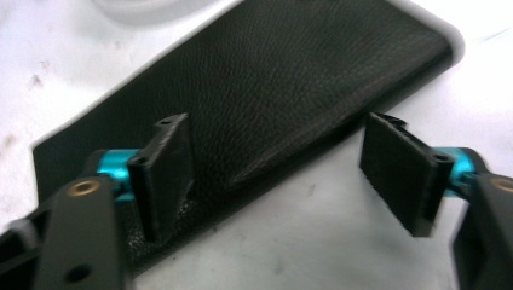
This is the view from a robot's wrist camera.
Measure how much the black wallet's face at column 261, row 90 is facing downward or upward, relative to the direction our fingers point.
41° up

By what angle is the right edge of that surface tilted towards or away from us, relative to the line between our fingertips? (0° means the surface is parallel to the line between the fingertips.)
18° towards

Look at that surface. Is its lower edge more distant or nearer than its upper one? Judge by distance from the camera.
Nearer

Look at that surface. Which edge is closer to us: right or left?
Right

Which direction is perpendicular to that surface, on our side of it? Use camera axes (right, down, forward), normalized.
[-0.30, -0.38, -0.88]

